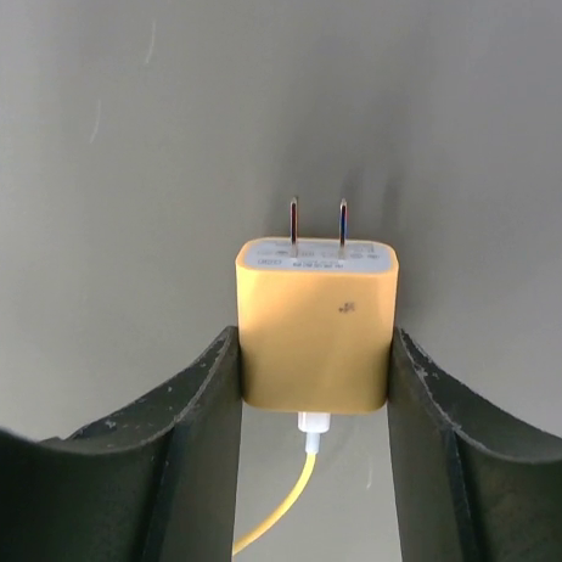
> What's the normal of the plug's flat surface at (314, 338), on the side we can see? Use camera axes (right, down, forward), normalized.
[-0.11, 0.35, -0.93]
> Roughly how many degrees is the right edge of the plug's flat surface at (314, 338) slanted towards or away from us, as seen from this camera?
towards by 3°
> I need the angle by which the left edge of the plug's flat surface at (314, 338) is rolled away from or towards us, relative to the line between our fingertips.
away by 1°
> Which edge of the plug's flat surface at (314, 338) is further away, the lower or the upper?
lower
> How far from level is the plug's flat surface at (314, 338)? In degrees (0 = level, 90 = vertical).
0°
